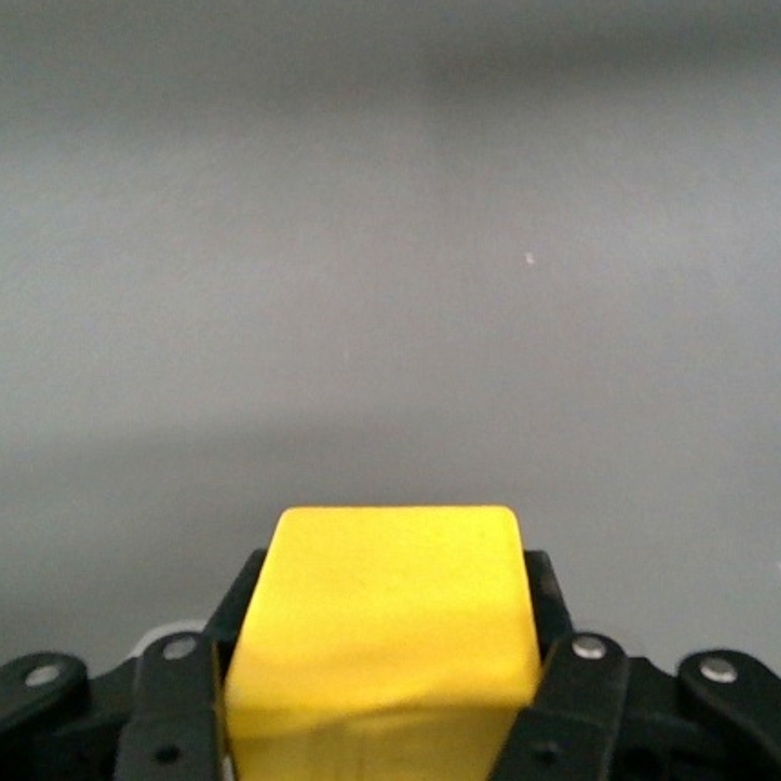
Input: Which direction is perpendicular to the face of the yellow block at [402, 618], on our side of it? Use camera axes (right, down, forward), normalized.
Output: x=-0.09, y=-0.89, z=-0.44
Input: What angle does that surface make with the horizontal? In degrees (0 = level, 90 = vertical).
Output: 75 deg
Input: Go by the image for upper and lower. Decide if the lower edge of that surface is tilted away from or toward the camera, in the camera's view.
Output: Toward the camera
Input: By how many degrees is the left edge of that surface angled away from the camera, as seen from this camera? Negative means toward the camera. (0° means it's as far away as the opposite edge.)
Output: 7
